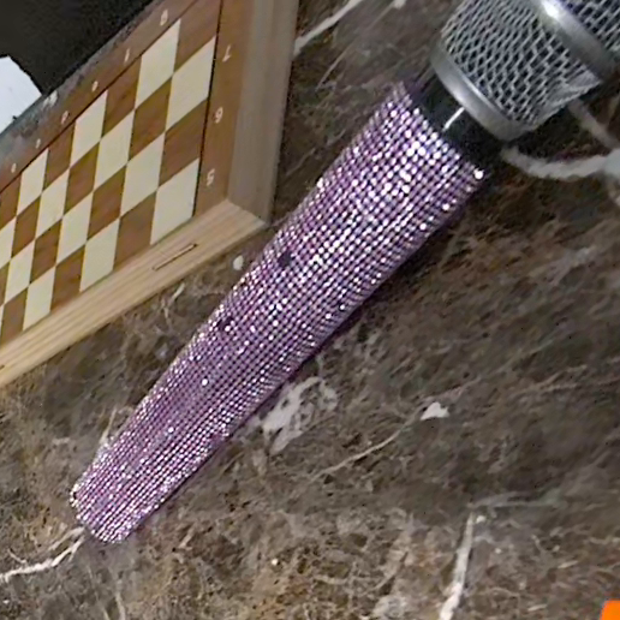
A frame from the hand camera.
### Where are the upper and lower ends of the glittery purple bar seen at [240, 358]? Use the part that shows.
[443, 130] and [87, 529]

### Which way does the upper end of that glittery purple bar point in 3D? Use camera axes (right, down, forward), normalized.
(0.67, -0.68, -0.29)

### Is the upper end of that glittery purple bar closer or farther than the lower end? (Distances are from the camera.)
Closer.

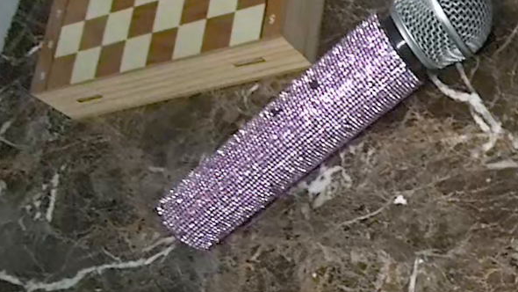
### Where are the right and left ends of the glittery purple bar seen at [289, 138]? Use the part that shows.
[397, 45] and [175, 236]

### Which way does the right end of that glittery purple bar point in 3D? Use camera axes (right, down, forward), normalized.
(0.68, -0.61, -0.42)

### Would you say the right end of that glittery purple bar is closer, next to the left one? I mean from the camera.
Yes.

